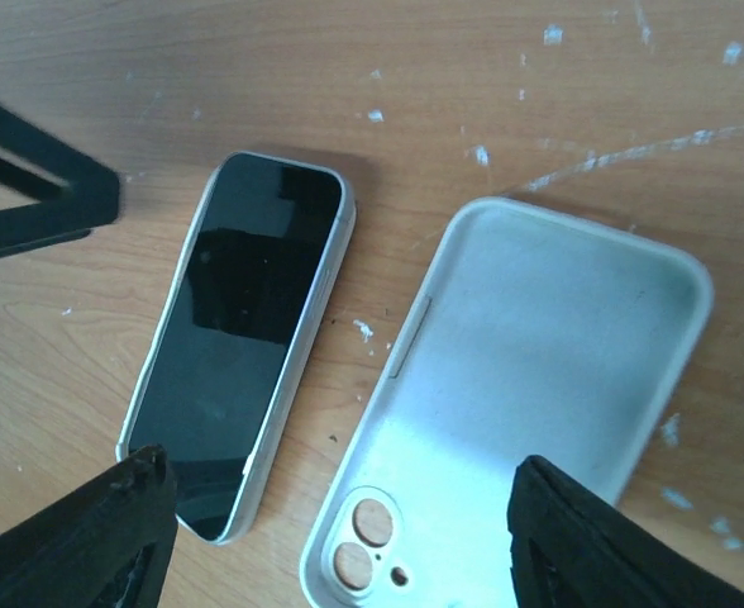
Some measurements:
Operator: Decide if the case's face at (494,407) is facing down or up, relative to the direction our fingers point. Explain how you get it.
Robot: Normal (right, down, forward): (-0.43, -0.12, -0.90)
Fingers: (-0.05, -0.47, 0.88)
Result: Up
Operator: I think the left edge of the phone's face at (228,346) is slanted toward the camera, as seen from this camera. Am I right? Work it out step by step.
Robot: Normal (right, down, forward): (-0.46, -0.11, -0.88)
Result: No
